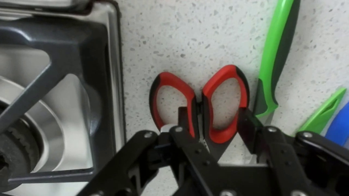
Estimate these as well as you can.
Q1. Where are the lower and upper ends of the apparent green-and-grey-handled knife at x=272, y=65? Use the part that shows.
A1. x=258, y=123 and x=288, y=0

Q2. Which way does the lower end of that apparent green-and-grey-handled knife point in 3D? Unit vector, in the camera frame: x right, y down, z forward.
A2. x=0.02, y=0.86, z=0.51

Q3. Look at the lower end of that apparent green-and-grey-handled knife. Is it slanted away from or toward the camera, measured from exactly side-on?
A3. Away

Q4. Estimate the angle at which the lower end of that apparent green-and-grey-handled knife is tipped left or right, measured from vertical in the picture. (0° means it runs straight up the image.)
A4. Left by 14°

